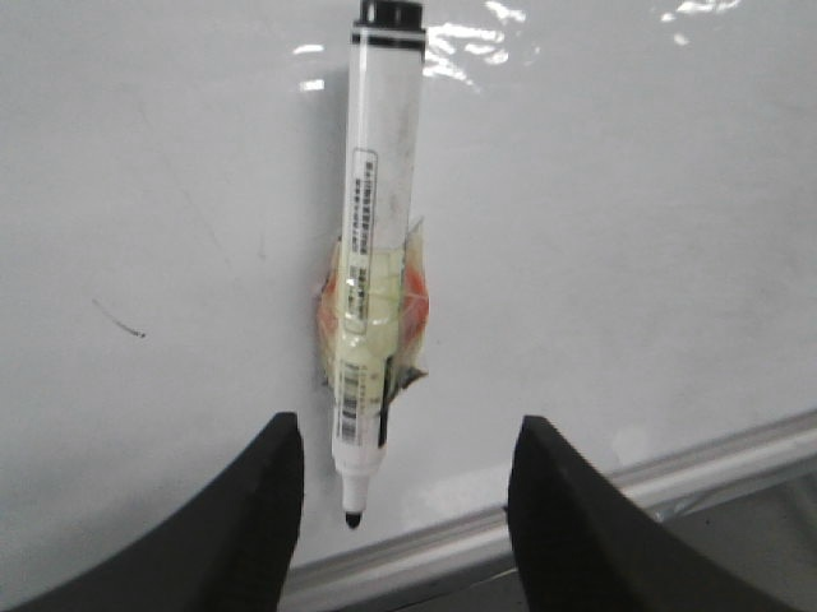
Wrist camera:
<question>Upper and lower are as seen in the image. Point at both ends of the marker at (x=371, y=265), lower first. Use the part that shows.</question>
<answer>(x=348, y=527) and (x=394, y=0)</answer>
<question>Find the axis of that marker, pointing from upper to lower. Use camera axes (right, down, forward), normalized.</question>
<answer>x=-0.10, y=0.90, z=0.43</answer>
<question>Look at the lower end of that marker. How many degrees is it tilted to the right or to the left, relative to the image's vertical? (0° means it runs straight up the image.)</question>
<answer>5° left</answer>
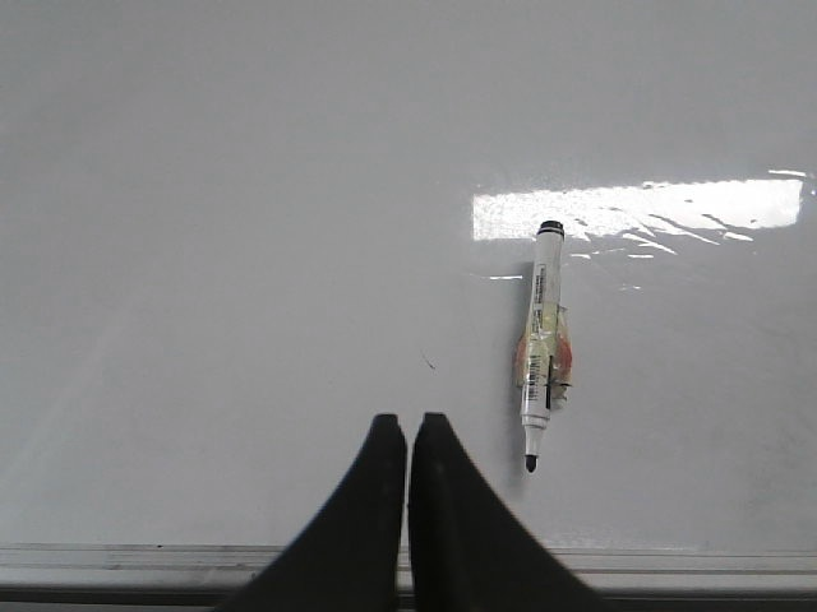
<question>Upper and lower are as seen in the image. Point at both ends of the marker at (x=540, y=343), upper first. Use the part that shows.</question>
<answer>(x=551, y=220) and (x=529, y=471)</answer>
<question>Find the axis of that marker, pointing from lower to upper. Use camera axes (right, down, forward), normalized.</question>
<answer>x=0.16, y=-0.93, z=0.33</answer>
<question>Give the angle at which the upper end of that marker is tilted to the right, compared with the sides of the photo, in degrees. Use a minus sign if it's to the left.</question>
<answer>5</answer>
